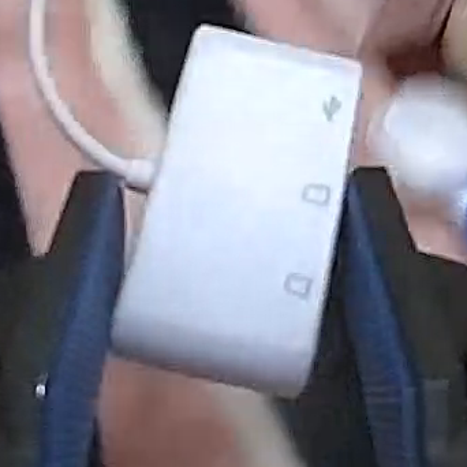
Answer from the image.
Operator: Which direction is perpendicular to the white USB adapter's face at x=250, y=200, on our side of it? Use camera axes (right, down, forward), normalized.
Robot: (0.07, -0.39, -0.92)
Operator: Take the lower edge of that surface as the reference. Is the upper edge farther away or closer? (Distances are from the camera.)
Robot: farther away
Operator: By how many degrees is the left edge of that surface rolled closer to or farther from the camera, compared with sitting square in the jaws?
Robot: closer to the camera by 3°
